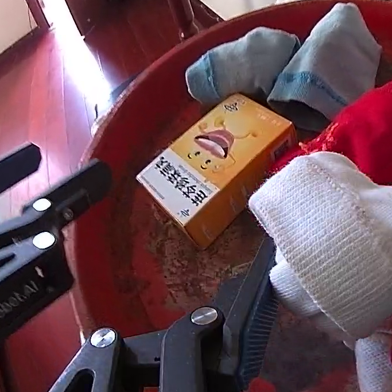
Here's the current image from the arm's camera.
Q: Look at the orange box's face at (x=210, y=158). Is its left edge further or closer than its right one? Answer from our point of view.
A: Further.
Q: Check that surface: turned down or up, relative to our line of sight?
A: Up.
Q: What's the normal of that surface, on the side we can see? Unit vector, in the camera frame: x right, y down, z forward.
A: (-0.35, -0.45, -0.82)
